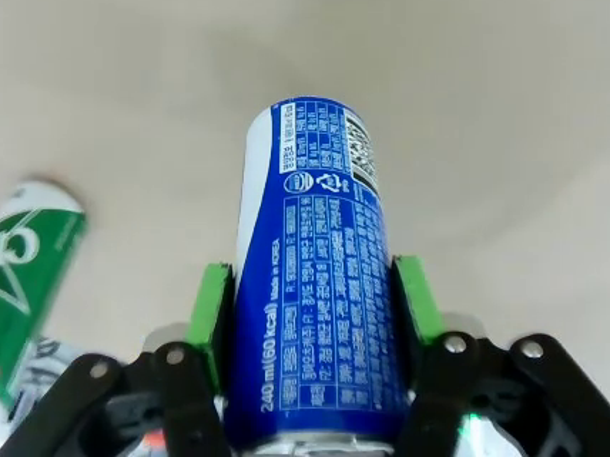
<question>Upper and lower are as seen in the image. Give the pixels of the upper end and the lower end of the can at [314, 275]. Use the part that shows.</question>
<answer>[304, 97] and [321, 454]</answer>
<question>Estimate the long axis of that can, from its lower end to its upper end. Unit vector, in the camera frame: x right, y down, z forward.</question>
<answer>x=-0.03, y=-0.70, z=0.71</answer>
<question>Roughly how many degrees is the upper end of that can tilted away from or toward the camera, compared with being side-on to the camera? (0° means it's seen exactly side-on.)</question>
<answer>47° away</answer>
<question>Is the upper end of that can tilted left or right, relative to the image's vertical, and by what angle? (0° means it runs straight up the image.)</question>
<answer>3° left</answer>
